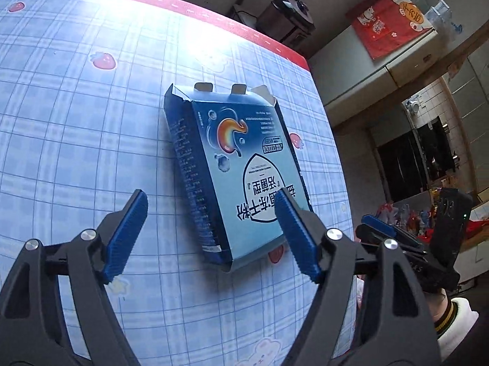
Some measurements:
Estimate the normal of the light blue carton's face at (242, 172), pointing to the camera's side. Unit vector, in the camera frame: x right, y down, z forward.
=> [0.65, -0.20, -0.73]
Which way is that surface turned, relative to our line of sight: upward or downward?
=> up
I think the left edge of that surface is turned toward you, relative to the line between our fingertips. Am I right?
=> yes
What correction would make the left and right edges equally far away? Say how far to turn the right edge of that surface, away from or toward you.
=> turn it toward me by 42°
